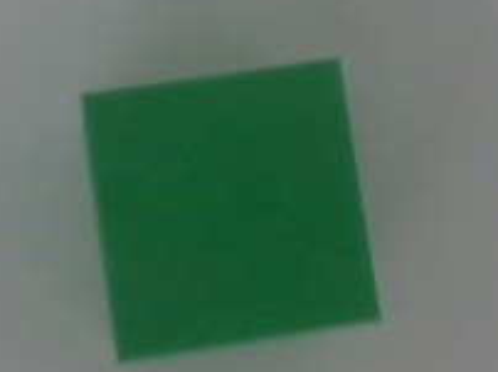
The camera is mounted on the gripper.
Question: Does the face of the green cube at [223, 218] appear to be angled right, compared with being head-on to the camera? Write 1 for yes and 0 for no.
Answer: 1

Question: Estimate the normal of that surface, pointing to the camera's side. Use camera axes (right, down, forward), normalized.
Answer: x=0.16, y=-0.03, z=-0.99

